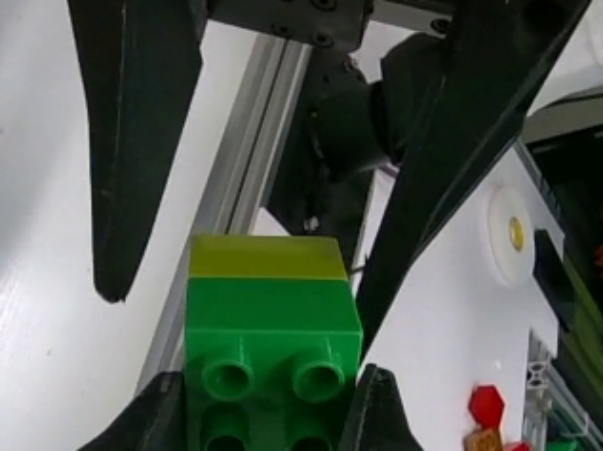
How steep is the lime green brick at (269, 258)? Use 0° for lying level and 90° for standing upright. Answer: 47°
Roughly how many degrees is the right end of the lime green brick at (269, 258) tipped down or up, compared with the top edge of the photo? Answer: Down by 1°
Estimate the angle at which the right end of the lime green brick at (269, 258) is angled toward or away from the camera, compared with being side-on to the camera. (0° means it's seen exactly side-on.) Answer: Away from the camera by 4°
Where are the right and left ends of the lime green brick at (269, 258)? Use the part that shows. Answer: (347, 259) and (191, 257)
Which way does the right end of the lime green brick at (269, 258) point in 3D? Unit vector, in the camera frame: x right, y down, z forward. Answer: [0.99, 0.02, 0.11]
